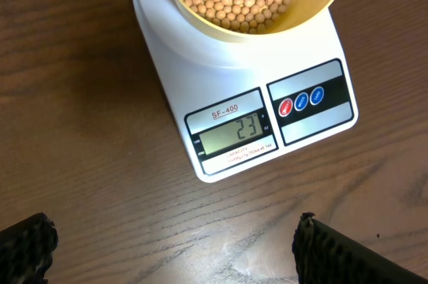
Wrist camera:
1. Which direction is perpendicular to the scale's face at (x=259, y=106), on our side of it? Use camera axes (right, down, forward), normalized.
[0.23, 0.12, -0.97]
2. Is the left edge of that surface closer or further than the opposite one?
closer
